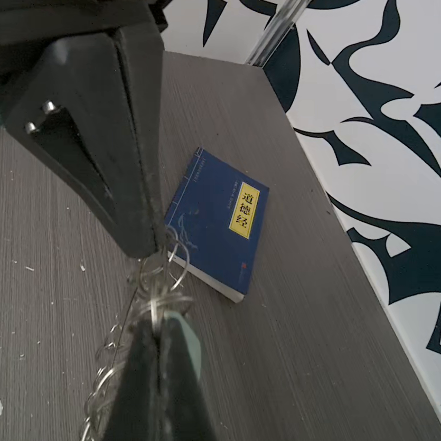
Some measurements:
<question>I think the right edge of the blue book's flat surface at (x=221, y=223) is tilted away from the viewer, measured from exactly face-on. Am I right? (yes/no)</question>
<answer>yes</answer>
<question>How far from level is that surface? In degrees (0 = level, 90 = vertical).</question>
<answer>5 degrees</answer>
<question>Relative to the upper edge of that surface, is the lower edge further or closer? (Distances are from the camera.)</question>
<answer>closer</answer>
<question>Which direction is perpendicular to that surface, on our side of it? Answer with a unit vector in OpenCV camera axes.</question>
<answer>(0.42, -0.50, -0.76)</answer>
